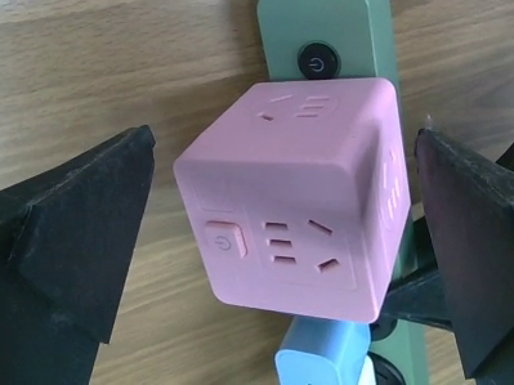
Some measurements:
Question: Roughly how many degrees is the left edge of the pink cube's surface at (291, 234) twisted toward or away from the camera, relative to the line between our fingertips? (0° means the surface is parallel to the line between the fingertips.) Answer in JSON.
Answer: {"direction": "away", "degrees": 17}

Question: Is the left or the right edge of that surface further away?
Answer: The left edge

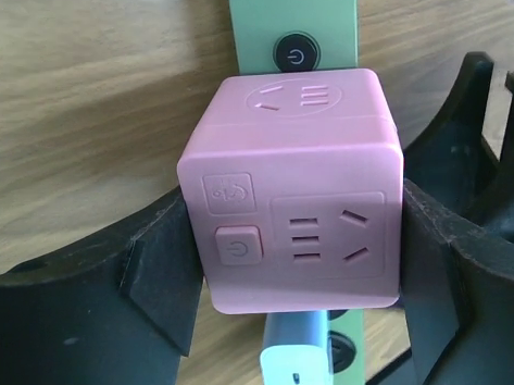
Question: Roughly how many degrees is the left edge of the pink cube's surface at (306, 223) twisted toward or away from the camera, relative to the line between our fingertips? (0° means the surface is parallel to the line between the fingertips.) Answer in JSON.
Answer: {"direction": "none", "degrees": 0}

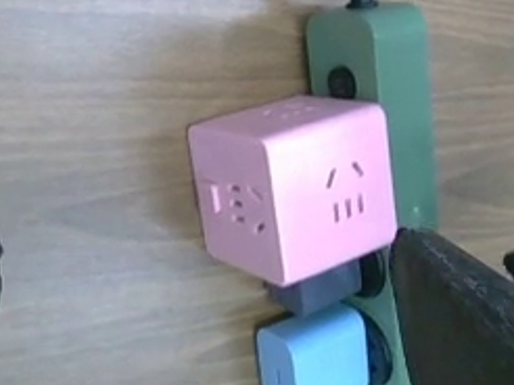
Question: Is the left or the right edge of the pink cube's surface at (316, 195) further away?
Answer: The right edge

